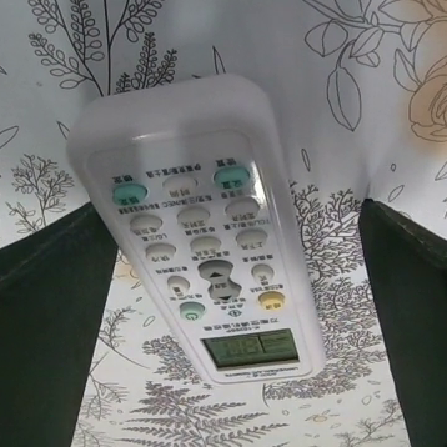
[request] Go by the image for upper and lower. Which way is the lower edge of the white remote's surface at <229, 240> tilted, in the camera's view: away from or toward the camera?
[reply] Away
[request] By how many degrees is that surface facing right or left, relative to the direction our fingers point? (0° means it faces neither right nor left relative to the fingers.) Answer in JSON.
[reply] {"direction": "right", "degrees": 1}
